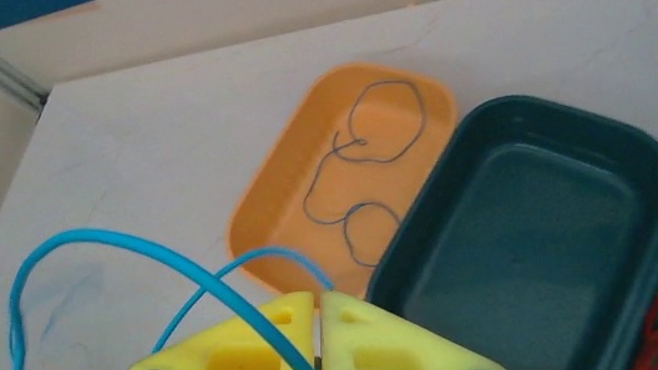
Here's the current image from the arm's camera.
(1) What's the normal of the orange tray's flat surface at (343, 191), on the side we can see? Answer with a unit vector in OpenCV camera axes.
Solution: x=-0.35, y=-0.42, z=-0.84
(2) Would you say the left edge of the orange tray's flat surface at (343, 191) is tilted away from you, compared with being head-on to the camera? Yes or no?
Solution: yes
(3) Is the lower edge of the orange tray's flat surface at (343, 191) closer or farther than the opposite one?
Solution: closer
